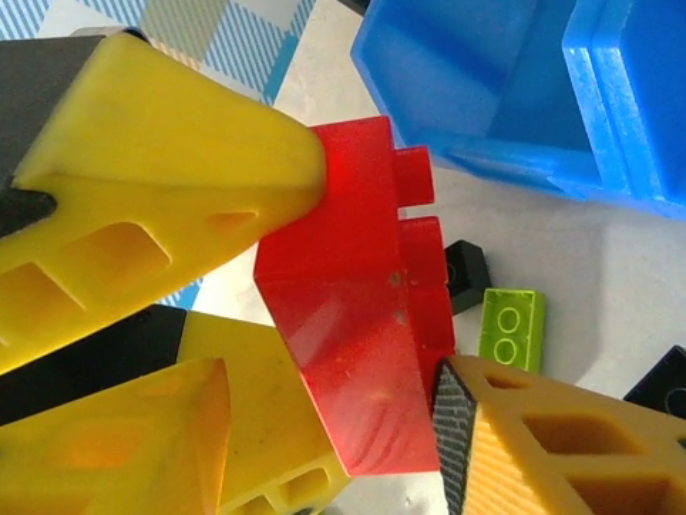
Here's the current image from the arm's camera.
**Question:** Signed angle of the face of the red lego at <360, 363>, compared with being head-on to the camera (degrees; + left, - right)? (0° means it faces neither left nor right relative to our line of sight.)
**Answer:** 3

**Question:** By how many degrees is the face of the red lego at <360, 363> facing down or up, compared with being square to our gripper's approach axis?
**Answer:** Down by 14°.

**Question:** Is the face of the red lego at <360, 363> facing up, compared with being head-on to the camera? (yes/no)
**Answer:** No.

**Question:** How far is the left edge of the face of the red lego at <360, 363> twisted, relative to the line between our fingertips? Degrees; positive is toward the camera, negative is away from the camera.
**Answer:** -4

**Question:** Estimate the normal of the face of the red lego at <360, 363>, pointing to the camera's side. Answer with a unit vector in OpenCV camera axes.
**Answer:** [-0.04, 0.74, -0.67]

